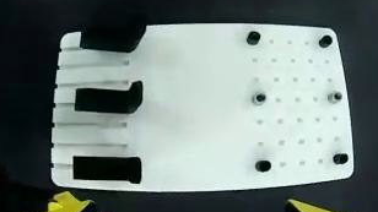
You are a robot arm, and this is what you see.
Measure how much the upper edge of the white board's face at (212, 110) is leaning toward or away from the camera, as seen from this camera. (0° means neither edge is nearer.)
10 degrees away
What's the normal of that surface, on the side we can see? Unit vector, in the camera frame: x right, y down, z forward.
x=-0.03, y=-0.19, z=-0.98
